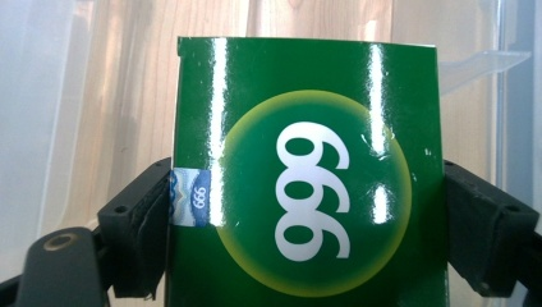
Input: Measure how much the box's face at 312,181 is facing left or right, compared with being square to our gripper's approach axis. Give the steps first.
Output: Normal (right, down, forward): [0.00, -0.09, -1.00]
Fingers: [0.00, -0.30, 0.95]
Result: 0 degrees
